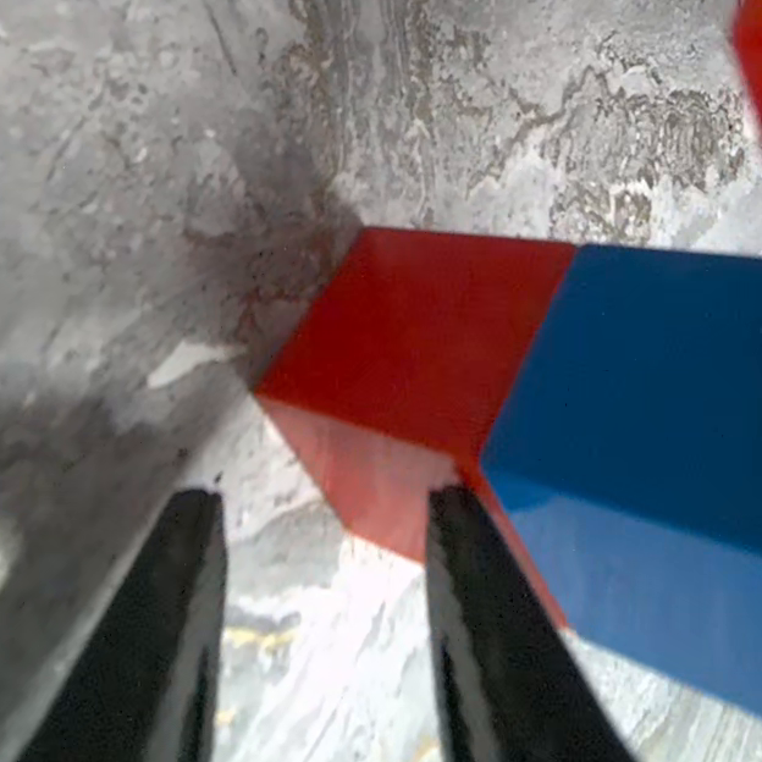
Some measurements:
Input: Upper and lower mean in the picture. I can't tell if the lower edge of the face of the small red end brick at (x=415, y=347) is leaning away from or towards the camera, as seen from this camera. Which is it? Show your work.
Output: Normal (right, down, forward): (-0.44, -0.60, -0.67)
Result: towards
